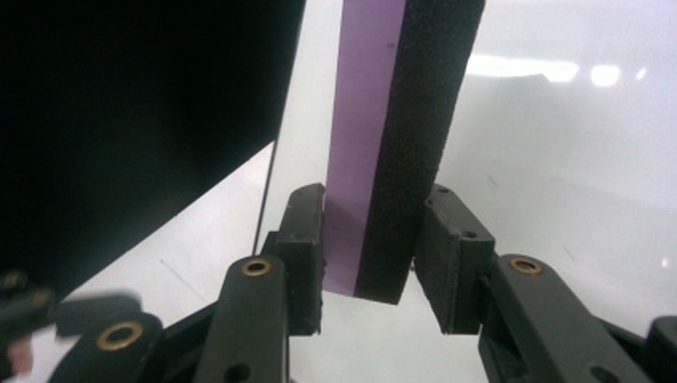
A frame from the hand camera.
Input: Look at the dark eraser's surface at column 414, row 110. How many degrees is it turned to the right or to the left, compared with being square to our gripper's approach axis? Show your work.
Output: Normal (right, down, forward): (-0.10, 0.44, -0.89)
Fingers: (-0.01, -0.31, 0.95)
Result: 6° to the left
